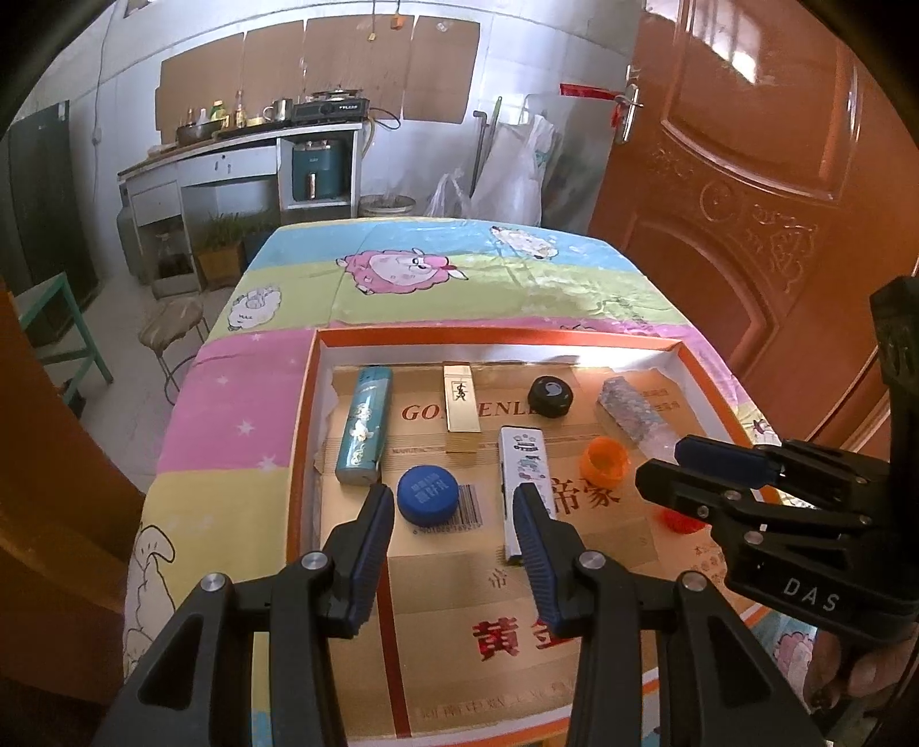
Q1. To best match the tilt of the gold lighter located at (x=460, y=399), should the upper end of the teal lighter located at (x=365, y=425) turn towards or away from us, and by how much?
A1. 0 deg.

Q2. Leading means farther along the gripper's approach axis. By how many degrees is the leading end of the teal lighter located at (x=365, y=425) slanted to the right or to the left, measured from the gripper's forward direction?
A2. 3 deg left.

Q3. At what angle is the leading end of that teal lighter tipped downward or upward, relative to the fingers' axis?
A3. 30 deg up.

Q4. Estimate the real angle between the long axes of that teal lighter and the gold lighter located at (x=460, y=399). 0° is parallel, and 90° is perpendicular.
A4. 1 deg.

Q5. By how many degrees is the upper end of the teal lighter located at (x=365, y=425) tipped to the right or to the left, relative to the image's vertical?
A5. 9 deg right.

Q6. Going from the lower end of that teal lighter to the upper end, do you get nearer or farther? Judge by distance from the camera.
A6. Farther.

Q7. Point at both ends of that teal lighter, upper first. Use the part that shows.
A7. (x=376, y=365) and (x=356, y=486)

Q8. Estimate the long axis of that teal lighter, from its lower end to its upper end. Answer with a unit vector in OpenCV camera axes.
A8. (-0.05, -0.65, 0.76)

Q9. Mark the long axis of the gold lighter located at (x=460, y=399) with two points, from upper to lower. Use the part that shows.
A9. (x=457, y=364) and (x=464, y=434)

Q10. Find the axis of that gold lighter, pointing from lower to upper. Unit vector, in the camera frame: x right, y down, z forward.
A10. (-0.07, -0.65, 0.75)

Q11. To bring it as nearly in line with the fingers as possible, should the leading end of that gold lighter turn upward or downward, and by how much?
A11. Turn it 30 deg down.

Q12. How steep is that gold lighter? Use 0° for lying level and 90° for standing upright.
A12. 2 deg.

